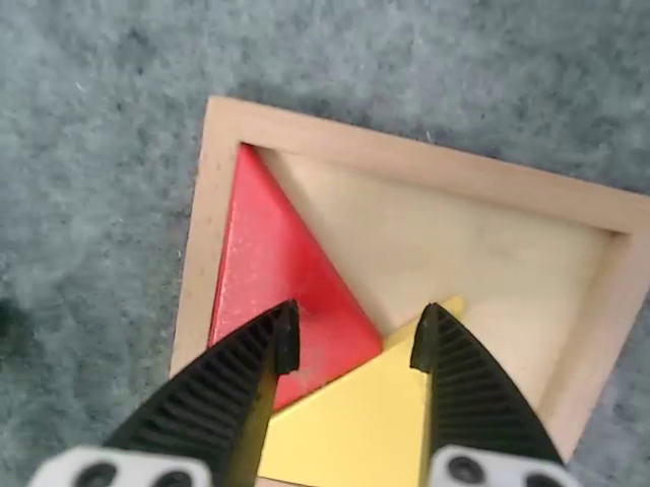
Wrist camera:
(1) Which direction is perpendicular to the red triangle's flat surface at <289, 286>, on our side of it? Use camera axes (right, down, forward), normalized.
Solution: [-0.11, 0.27, -0.95]
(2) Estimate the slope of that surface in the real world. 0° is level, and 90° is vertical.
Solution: 1°
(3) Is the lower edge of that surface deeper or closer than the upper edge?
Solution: deeper
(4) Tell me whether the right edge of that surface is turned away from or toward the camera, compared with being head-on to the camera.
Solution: toward
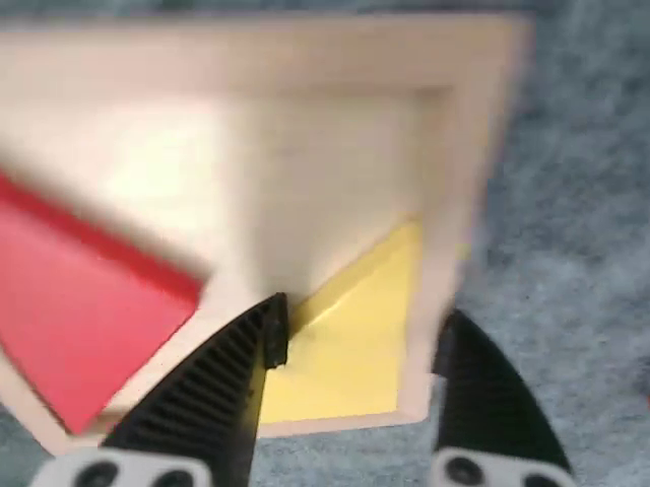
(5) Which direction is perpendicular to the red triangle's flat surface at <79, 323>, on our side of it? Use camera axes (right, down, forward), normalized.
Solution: [0.03, 0.64, -0.77]
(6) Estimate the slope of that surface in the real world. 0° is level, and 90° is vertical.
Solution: 1°
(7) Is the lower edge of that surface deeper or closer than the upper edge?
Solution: deeper
